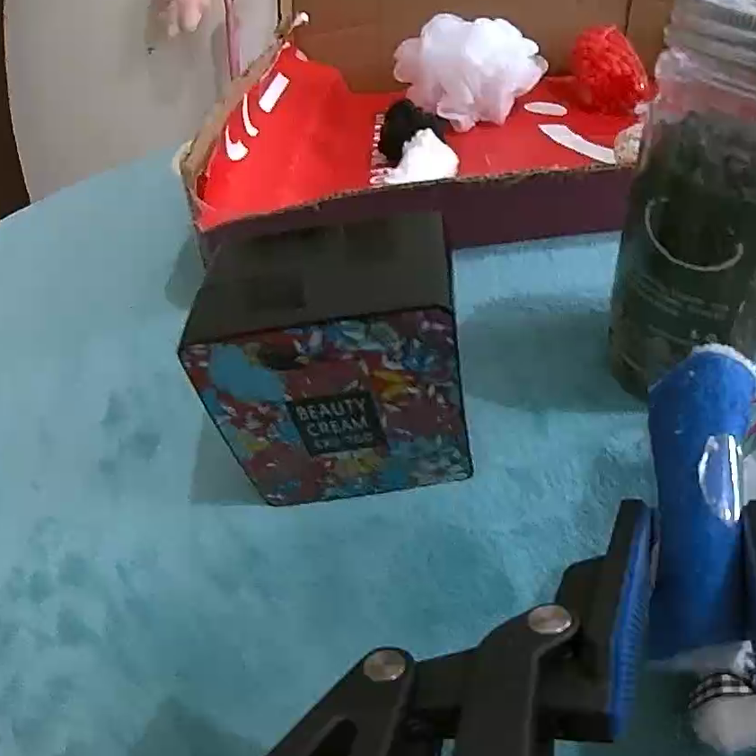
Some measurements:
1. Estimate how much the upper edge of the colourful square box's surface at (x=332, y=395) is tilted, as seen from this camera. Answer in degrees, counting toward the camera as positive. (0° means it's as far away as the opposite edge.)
48
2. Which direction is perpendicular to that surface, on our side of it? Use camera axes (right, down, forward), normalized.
x=0.00, y=0.72, z=-0.69
